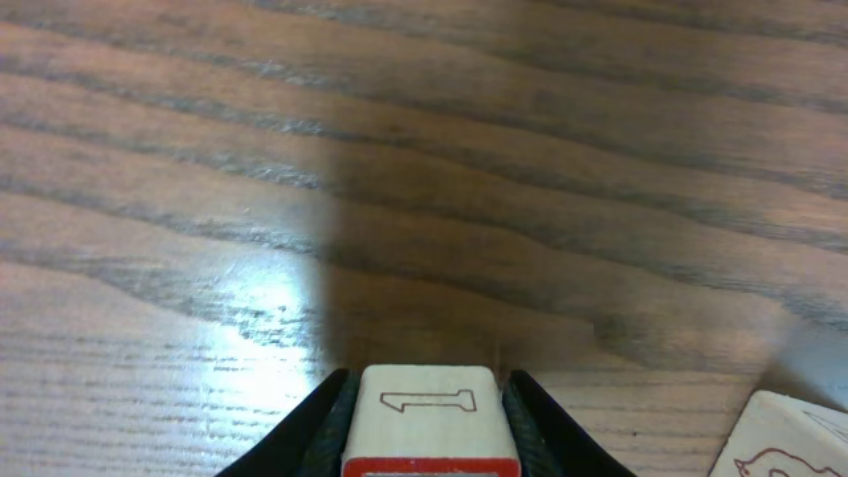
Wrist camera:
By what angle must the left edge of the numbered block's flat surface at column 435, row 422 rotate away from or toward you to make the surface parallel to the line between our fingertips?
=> Turn it toward me by 3°
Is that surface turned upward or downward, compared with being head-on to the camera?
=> Up
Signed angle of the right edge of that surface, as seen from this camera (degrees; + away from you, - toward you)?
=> -3
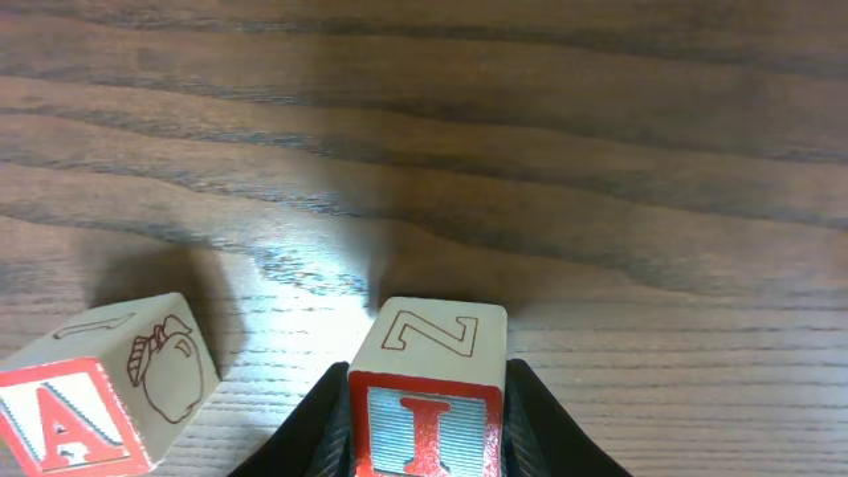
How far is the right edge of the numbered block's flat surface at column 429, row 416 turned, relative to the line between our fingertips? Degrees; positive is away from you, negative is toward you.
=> -5
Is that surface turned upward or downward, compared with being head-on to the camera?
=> Down
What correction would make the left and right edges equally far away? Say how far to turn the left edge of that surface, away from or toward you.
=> Turn it toward me by 6°
